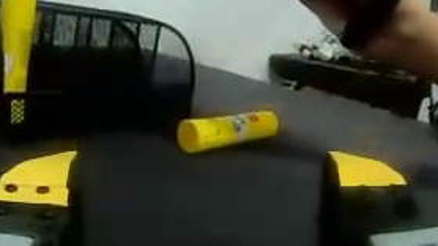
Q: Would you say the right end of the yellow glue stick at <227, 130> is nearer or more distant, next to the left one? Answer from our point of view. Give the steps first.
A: Ends: right <278, 122>; left <177, 137>
Axis, left to right (right, down, forward): x=0.74, y=-0.08, z=0.67
Result: more distant
